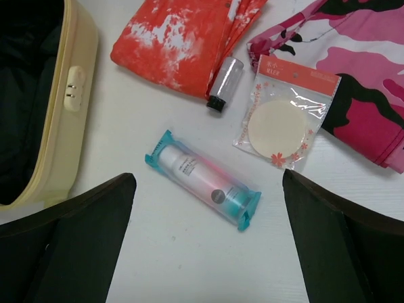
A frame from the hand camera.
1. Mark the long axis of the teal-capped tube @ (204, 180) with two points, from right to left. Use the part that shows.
(254, 217) and (155, 143)
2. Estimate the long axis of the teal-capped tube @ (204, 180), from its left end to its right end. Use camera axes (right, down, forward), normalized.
[0.75, 0.53, -0.39]
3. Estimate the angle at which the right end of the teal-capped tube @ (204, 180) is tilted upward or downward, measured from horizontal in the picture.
Down by 37 deg
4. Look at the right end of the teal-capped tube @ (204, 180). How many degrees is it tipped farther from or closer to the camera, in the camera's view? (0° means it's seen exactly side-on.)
Closer by 20 deg
